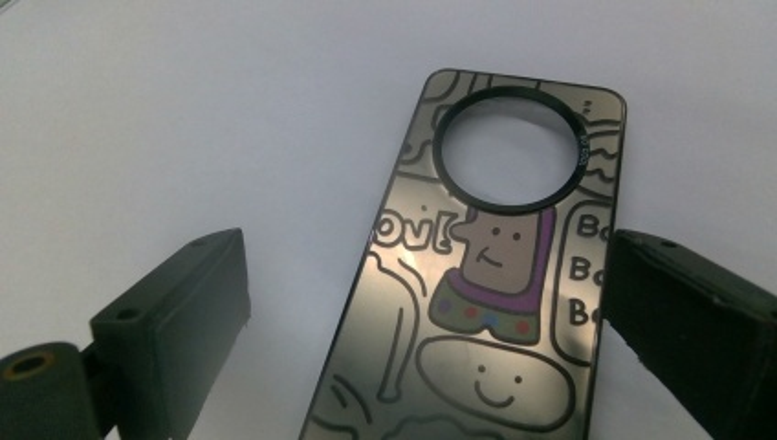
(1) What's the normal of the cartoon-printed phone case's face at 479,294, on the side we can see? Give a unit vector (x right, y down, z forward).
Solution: [-0.15, -0.40, -0.90]
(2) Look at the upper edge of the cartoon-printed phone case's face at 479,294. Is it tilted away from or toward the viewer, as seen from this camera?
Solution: away
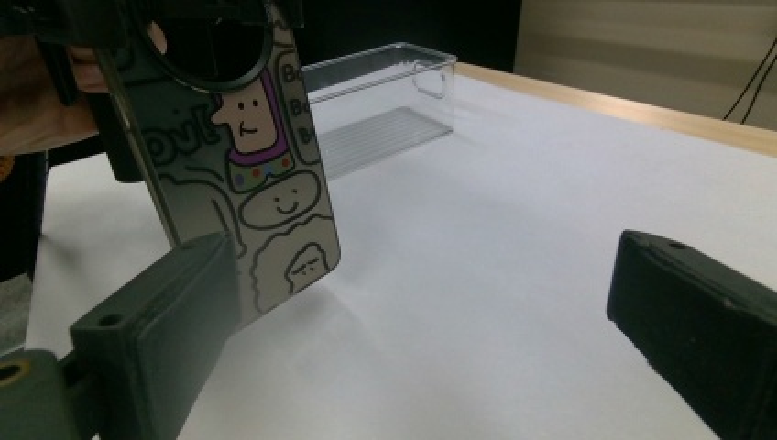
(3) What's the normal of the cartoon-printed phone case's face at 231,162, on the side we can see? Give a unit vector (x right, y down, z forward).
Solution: [0.69, 0.18, -0.70]
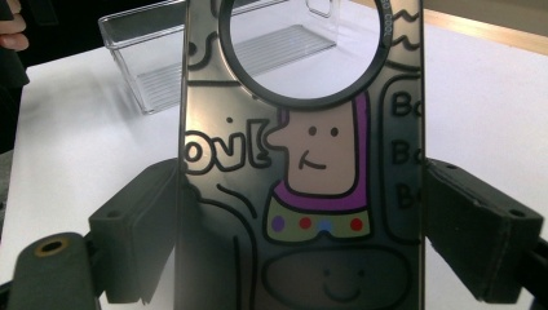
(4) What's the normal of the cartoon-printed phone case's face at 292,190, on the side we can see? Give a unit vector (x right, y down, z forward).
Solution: [-0.02, -0.03, -1.00]
